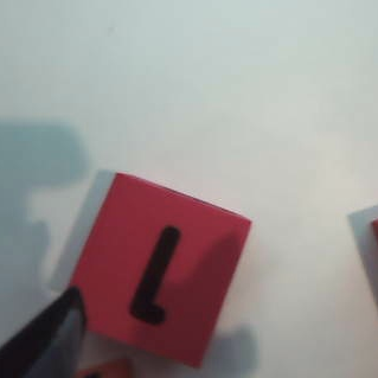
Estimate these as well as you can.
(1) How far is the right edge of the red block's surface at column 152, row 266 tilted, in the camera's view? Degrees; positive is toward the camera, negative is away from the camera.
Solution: 4
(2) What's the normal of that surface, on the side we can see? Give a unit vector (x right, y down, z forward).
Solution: (-0.02, -0.01, -1.00)
